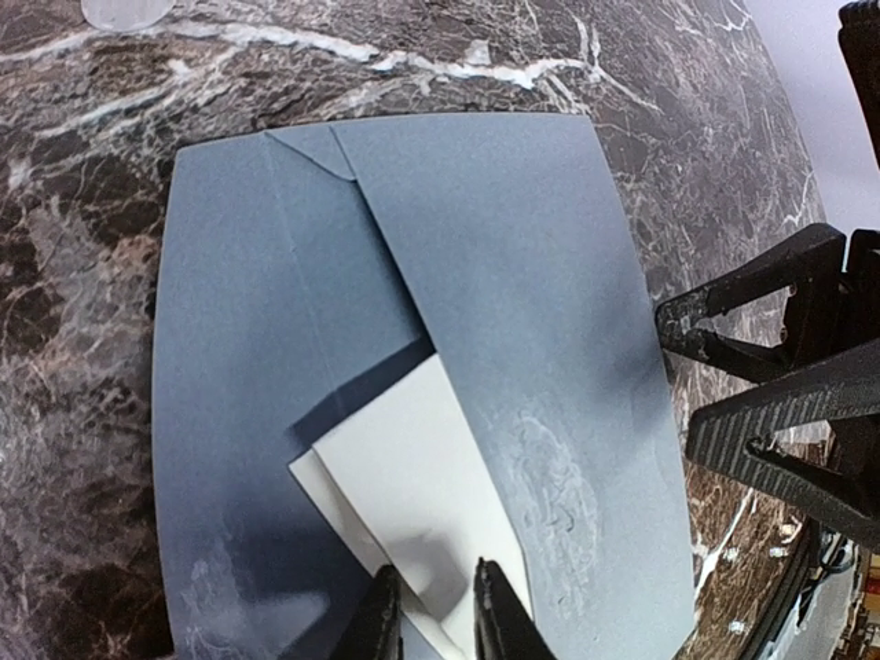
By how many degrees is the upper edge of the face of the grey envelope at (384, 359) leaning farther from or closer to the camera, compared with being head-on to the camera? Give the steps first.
Normal (right, down, forward): [0.54, -0.09, -0.84]
Result: farther by 2°

